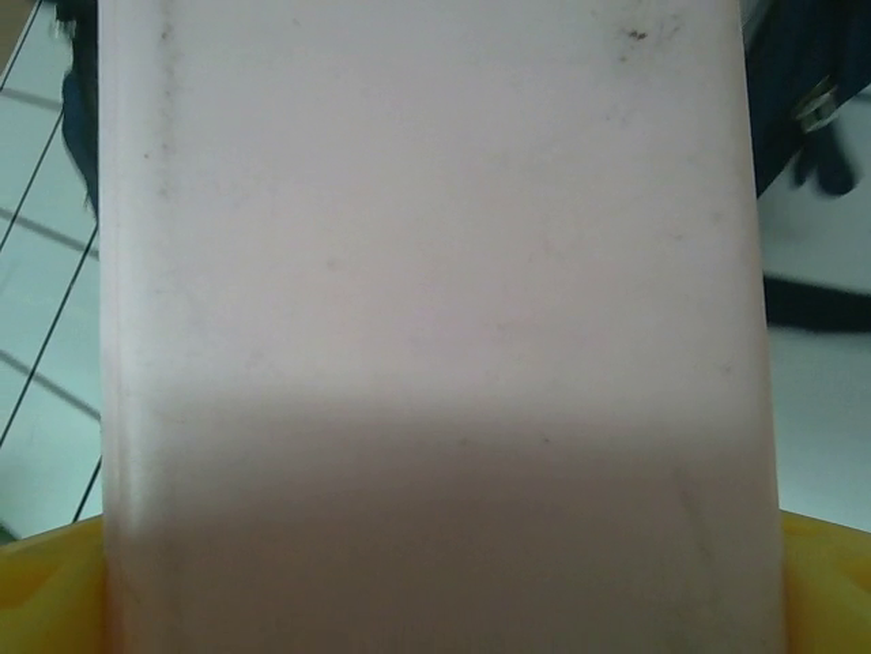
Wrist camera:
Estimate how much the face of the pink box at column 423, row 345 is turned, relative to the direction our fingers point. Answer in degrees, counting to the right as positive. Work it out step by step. Normal (right, down, forward): x=0.00, y=-0.10, z=-1.00
Fingers: x=0.00, y=-0.44, z=0.90
Result: 1
